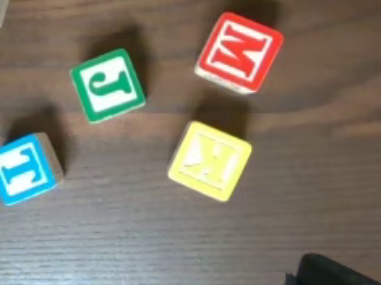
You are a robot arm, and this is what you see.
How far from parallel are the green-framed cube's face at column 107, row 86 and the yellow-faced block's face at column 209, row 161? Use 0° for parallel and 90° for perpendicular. 1 degree.
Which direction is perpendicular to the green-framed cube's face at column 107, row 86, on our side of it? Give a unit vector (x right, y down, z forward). x=0.05, y=0.04, z=-1.00
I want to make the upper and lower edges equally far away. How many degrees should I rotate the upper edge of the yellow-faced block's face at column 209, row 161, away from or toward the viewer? Turn it 5 degrees away from the viewer.
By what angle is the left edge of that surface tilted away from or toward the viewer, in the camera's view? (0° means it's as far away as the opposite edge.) 3 degrees toward.
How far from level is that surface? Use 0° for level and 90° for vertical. 2 degrees.
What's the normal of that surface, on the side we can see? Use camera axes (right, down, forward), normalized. x=0.03, y=0.05, z=-1.00
